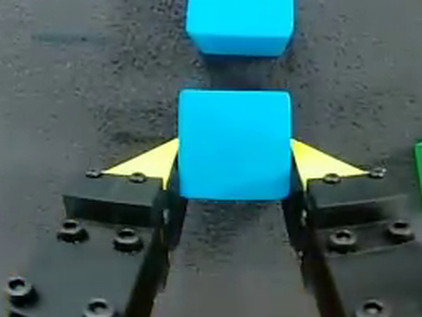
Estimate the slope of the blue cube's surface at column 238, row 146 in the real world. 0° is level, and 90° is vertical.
5 degrees.

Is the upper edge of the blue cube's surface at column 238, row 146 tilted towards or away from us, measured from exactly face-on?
Towards.

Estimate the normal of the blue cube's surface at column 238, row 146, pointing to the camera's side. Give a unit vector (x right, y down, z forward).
[-0.08, 0.18, -0.98]

